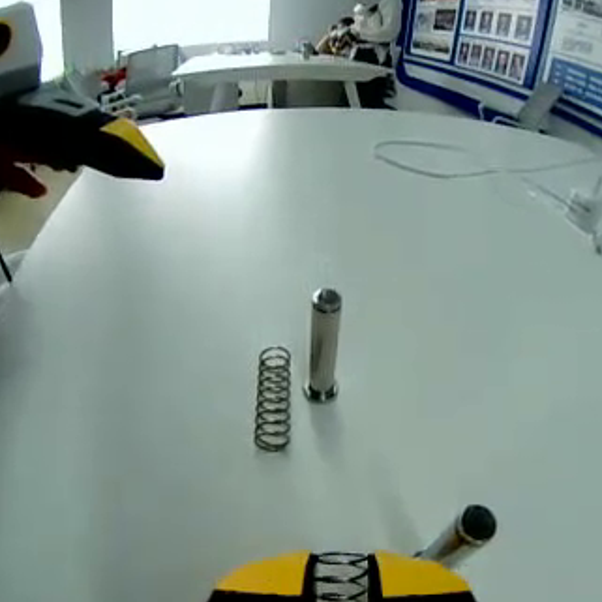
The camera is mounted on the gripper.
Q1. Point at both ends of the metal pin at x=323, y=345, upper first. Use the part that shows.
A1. x=327, y=289 and x=320, y=402

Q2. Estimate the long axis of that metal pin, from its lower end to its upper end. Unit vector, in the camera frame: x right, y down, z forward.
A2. [0.00, -0.76, -0.65]

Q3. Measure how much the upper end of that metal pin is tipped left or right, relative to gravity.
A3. 0°

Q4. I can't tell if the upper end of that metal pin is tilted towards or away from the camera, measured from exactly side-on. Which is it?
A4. towards the camera

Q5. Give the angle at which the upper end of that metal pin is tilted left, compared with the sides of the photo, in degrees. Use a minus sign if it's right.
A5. -3

